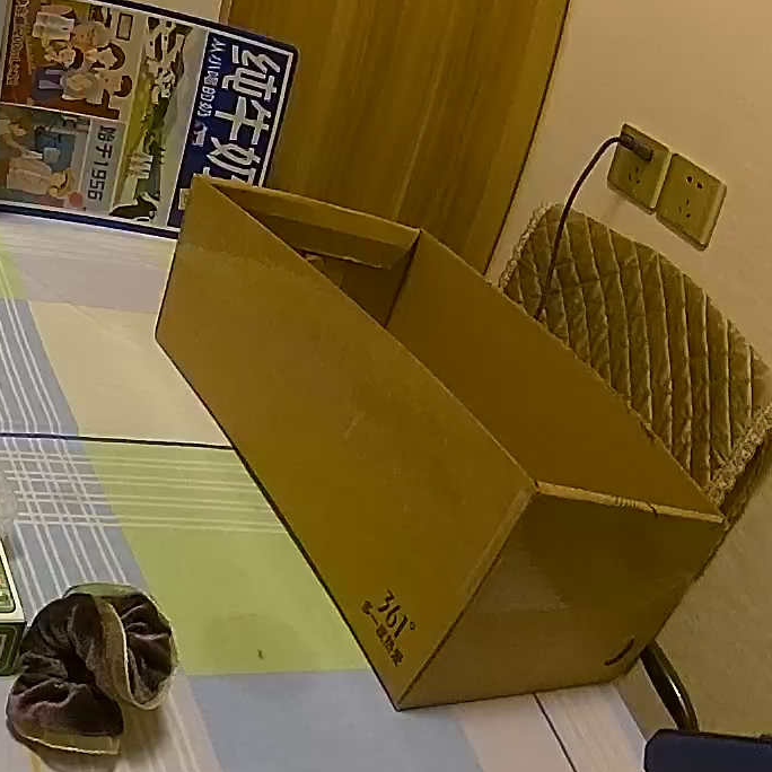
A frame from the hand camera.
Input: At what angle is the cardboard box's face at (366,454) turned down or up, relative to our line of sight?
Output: 2° up
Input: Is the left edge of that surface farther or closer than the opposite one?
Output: Farther
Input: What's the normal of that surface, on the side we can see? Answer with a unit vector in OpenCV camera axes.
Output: [-0.75, -0.05, -0.66]
